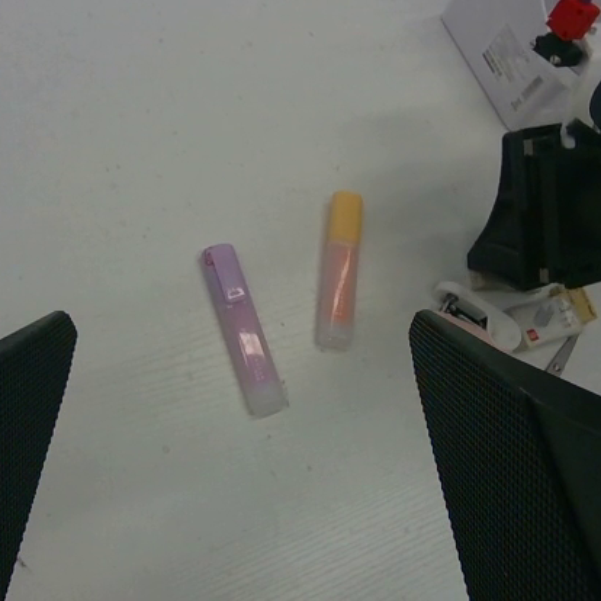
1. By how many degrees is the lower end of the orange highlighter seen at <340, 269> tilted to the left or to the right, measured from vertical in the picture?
5 degrees left.
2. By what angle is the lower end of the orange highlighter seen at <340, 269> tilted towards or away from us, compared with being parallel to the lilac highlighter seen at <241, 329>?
10 degrees towards.
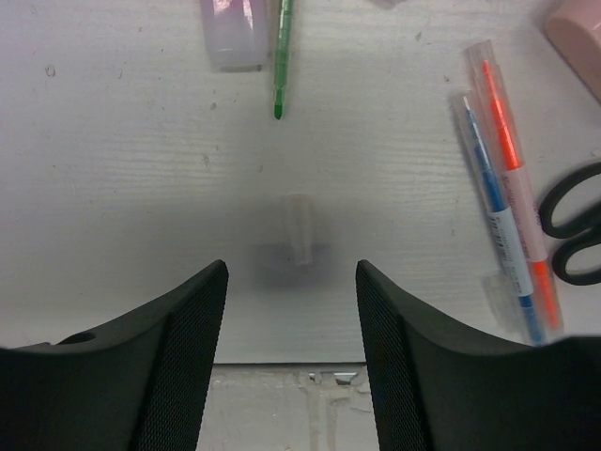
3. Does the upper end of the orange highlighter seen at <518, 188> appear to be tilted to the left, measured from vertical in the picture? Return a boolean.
True
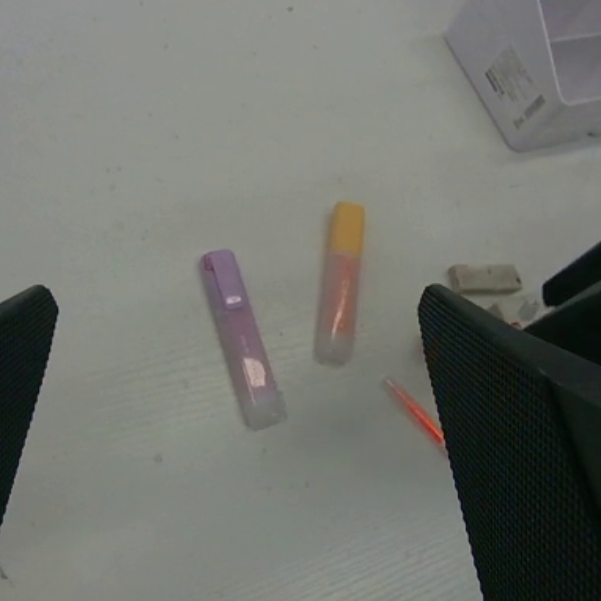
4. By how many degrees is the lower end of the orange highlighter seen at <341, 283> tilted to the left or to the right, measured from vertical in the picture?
7 degrees left.
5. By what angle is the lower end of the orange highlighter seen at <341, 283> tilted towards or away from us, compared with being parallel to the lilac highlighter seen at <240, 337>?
11 degrees towards.
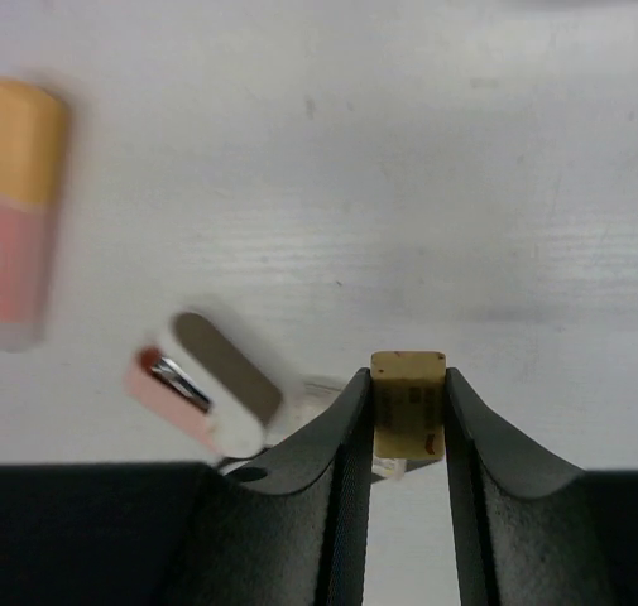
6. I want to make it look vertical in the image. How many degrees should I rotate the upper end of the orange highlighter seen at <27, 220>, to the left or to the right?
Turn it 5 degrees left.
